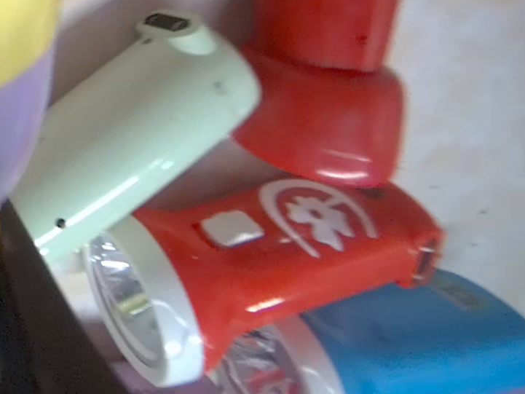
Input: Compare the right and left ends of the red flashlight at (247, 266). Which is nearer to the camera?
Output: left
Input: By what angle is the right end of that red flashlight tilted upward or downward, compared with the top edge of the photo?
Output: 19 degrees up
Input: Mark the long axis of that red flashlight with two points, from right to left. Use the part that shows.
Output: (421, 205) and (102, 317)
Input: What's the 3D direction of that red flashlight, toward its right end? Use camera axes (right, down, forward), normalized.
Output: [0.67, -0.32, 0.67]
